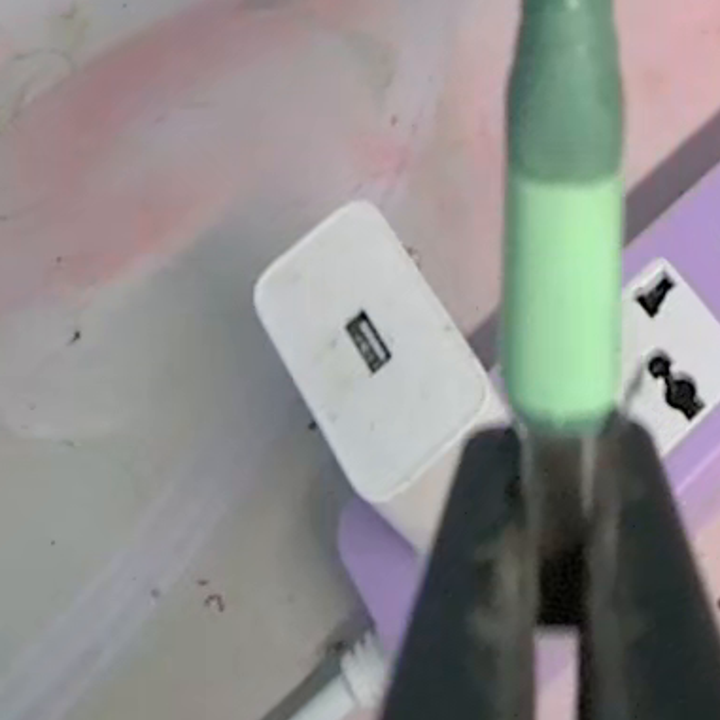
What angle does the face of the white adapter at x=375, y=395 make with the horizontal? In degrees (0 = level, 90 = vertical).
2°

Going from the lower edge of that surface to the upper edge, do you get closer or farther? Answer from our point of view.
Farther

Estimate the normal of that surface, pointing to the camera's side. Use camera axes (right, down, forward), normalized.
(-0.30, -0.29, -0.91)

